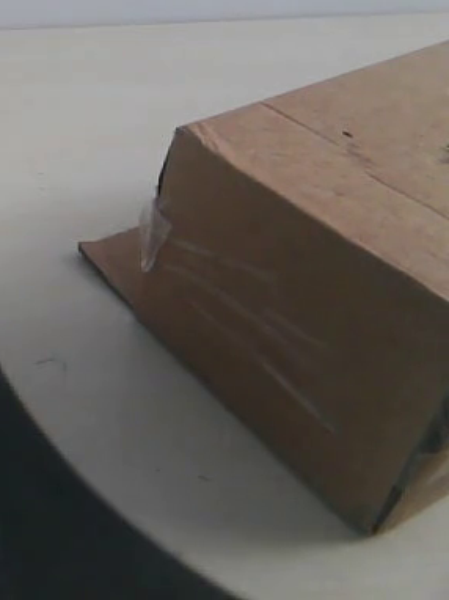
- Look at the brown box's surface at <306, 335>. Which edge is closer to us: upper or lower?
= upper
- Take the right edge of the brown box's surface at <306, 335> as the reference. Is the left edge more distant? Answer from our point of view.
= yes
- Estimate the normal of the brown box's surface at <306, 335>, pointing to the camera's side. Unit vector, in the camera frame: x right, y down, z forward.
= [-0.67, 0.34, -0.66]
